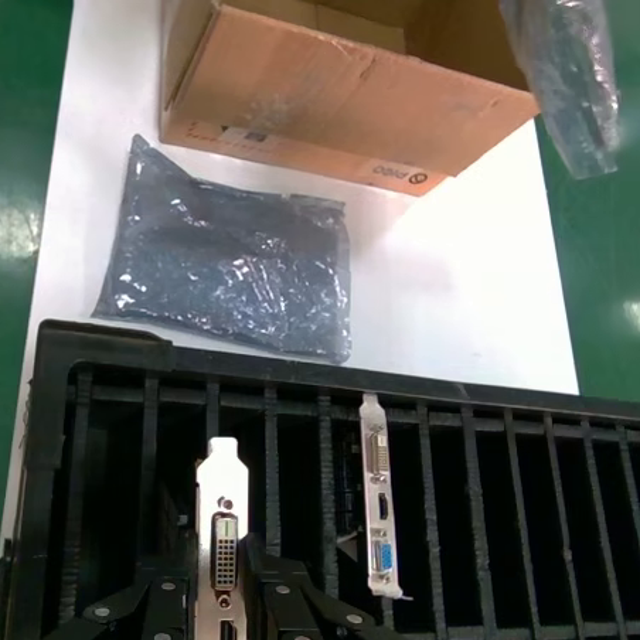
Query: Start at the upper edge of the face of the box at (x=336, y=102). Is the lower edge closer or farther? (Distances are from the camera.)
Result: farther
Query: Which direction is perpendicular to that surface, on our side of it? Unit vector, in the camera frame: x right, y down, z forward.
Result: x=0.04, y=0.95, z=-0.30
